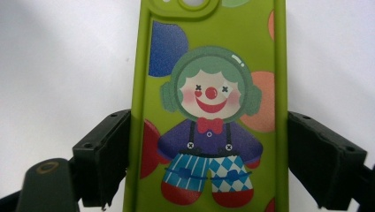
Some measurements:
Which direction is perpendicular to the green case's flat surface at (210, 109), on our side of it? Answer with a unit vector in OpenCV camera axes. [-0.01, -0.15, -0.99]
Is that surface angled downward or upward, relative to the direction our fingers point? Up.
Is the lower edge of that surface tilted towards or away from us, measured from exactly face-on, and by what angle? 8° towards.
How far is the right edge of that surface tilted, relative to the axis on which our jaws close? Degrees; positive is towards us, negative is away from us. 1
